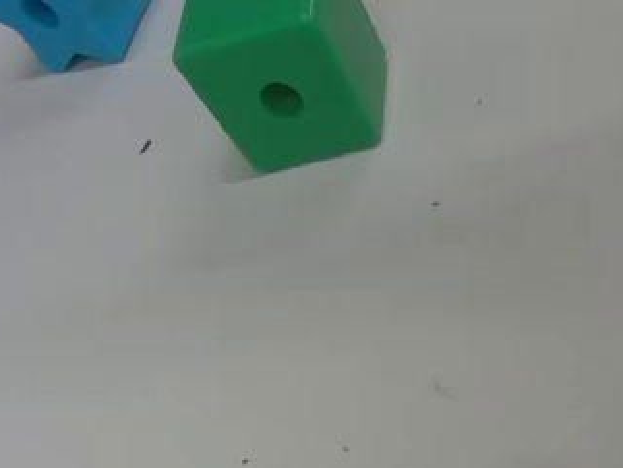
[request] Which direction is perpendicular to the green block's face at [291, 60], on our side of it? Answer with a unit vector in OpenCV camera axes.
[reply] [-0.09, 0.67, -0.74]
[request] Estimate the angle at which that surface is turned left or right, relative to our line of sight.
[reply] left by 8°
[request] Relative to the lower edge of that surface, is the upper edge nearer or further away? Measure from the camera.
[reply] nearer
